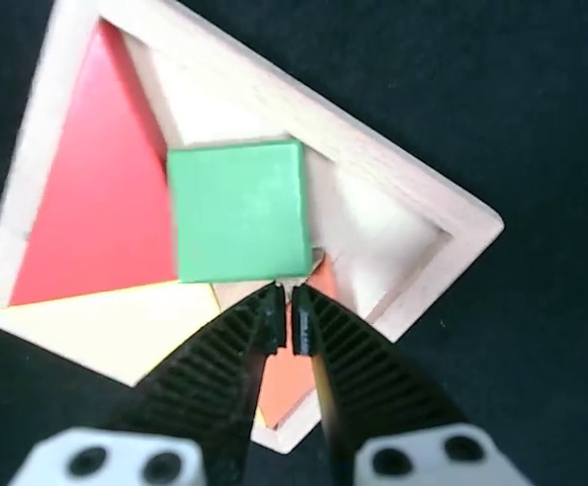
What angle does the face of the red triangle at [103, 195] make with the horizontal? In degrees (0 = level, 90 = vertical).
1°
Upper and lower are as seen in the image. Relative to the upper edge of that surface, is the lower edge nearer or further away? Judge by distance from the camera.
further away
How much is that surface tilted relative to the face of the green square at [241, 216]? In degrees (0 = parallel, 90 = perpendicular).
9°
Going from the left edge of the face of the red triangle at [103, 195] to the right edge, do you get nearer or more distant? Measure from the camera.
nearer
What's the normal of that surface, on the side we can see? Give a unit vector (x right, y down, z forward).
(-0.13, 0.45, -0.88)
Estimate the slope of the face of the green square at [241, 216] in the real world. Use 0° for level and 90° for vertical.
8°
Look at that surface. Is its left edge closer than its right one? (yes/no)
no
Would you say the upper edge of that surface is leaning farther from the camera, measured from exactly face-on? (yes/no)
no
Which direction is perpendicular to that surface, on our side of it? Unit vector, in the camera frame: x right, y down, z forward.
(-0.16, 0.31, -0.94)
